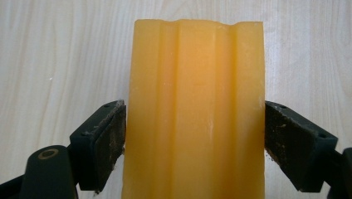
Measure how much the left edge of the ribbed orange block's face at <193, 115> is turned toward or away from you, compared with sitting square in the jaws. Away from me by 2°
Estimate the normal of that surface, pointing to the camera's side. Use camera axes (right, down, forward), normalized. (-0.03, -0.10, -0.99)
